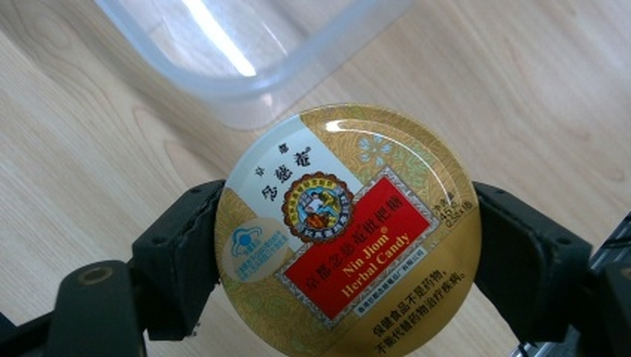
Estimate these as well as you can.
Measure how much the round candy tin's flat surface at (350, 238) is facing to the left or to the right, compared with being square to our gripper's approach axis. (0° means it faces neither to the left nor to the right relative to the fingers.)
to the left by 1°

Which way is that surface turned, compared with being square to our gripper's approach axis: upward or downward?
upward

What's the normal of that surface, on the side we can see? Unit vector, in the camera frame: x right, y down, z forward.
x=-0.01, y=0.07, z=-1.00

